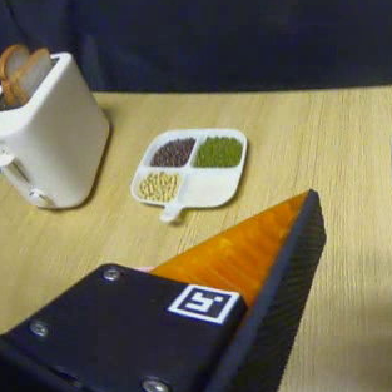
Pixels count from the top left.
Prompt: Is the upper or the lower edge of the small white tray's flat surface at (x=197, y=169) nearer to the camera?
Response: Lower

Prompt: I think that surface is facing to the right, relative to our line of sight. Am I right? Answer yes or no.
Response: No

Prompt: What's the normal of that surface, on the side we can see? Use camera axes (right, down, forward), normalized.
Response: (-0.34, -0.63, -0.69)

